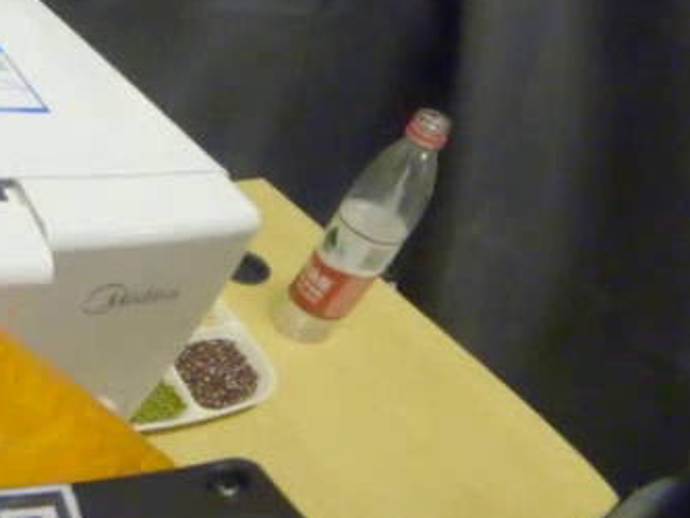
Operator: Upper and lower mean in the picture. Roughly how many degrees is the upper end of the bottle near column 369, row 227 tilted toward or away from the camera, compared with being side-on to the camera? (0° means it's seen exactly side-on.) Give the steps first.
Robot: Ends: upper column 436, row 110; lower column 288, row 336
Axis, lower to upper (right, down, forward): [0.49, -0.80, -0.34]
Result: toward by 17 degrees
